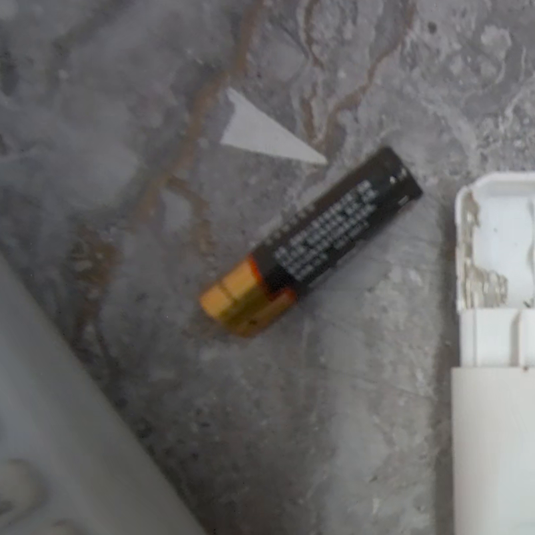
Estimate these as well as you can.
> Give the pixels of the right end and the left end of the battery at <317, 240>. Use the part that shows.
<403, 163> and <222, 325>
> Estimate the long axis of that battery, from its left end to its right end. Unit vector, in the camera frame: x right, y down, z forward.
x=0.69, y=-0.69, z=-0.22
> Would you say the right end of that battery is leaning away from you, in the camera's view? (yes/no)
no
